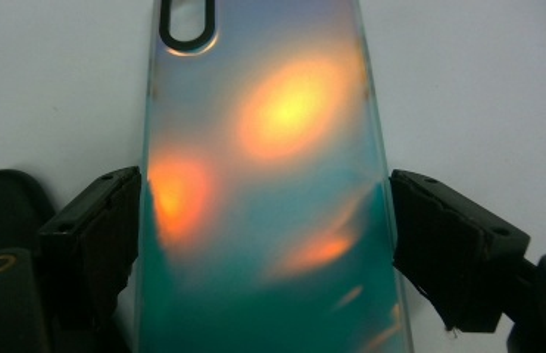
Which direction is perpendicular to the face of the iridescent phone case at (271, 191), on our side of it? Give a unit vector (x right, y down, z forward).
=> x=0.06, y=-0.23, z=-0.97
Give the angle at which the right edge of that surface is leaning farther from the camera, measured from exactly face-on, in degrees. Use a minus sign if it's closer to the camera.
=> 3
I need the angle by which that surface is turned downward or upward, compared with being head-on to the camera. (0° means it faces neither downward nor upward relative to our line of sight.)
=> 10 degrees up
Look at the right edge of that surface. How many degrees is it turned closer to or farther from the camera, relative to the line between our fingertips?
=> 4 degrees closer
